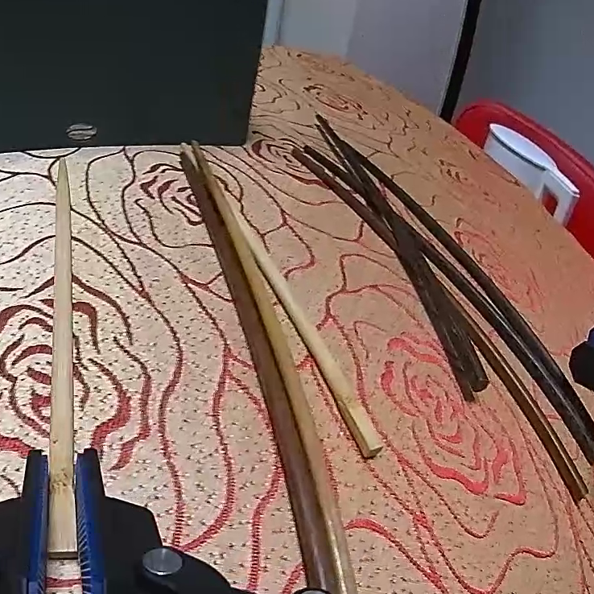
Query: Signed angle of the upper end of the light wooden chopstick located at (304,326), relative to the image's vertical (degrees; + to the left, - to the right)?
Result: 30
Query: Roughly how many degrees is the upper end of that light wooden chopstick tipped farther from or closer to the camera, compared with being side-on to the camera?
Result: 37° farther
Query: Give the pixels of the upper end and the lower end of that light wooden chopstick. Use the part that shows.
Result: (224,202) and (373,456)
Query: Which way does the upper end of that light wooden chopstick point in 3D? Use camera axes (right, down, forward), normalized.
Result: [-0.44, -0.67, 0.60]
